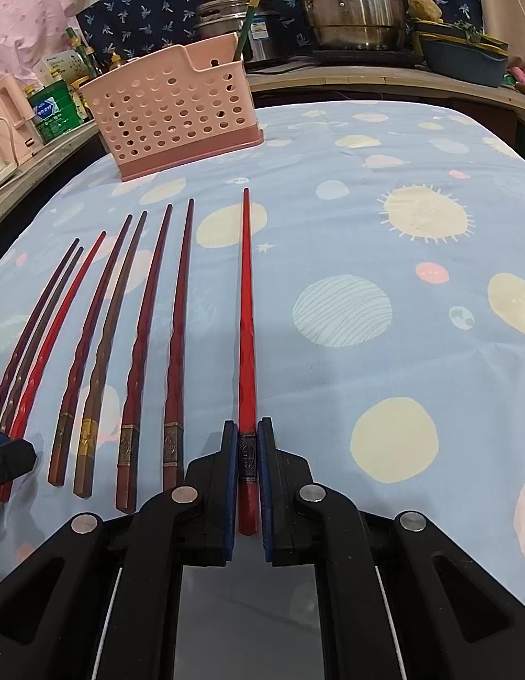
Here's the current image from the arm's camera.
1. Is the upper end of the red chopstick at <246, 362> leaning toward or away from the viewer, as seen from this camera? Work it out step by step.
Ends: upper <245, 188>; lower <248, 535>
Axis, lower to upper (right, down, forward): [-0.04, -0.77, 0.64]
Result: Away from the viewer
